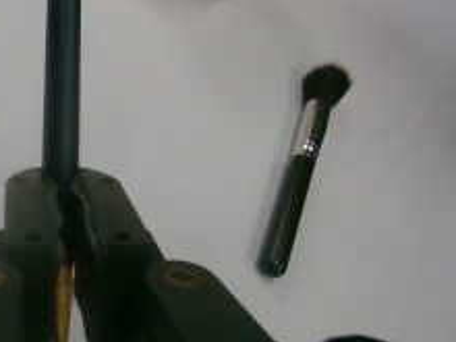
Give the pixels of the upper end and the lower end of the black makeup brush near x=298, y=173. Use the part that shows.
x=332, y=65 and x=266, y=274

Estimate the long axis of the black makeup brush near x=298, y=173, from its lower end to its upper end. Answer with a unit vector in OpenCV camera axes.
x=0.27, y=-0.72, z=0.64

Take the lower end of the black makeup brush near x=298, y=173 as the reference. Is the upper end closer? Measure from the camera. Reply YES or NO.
NO

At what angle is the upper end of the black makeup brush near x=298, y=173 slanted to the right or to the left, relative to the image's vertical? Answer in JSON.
{"direction": "right", "degrees": 17}

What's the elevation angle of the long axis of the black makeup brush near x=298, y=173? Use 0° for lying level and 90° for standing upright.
2°

